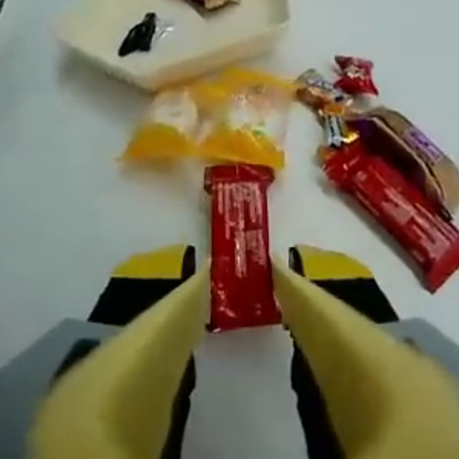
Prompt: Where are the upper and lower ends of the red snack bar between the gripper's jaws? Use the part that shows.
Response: 233,165 and 246,329

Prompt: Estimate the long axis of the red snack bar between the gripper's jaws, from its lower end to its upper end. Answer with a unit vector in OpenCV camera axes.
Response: x=-0.05, y=-0.88, z=0.48

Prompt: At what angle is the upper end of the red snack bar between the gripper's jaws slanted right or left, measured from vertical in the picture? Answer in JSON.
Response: {"direction": "left", "degrees": 4}

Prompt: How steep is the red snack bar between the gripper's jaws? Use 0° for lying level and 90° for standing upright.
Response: 7°

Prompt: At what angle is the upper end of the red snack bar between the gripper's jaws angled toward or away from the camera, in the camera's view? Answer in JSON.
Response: {"direction": "away", "degrees": 27}

